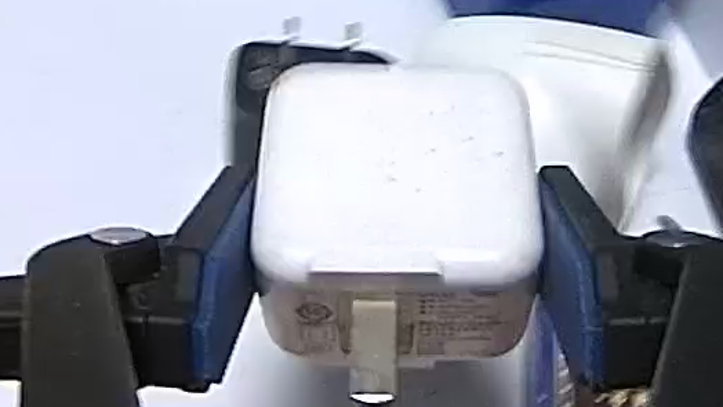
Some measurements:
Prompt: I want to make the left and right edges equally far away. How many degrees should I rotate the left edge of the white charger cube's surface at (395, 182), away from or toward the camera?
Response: 0 degrees

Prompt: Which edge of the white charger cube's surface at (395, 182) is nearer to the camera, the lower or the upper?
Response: lower

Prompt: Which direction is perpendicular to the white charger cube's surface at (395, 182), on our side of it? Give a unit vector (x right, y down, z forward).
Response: [-0.02, -0.59, -0.81]

